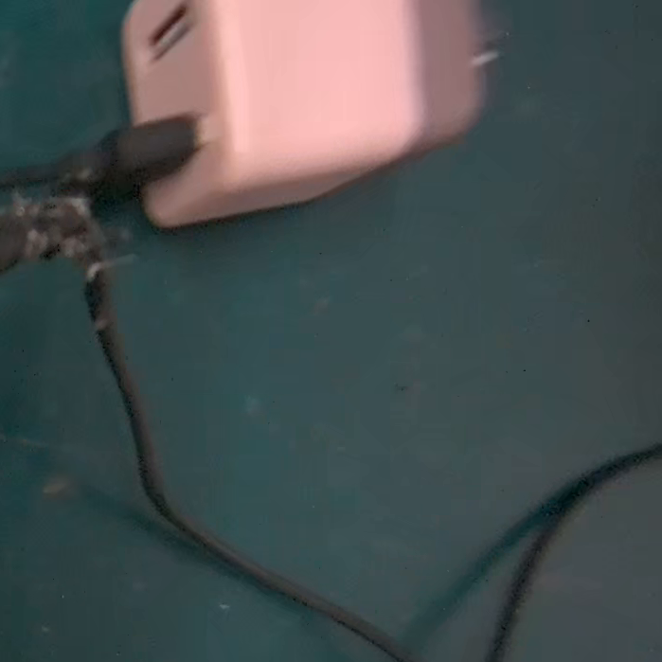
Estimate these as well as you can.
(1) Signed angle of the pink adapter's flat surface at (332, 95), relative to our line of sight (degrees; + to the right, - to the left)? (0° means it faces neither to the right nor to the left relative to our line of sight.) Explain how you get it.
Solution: Normal (right, down, forward): (0.70, -0.11, -0.71)
Result: 44
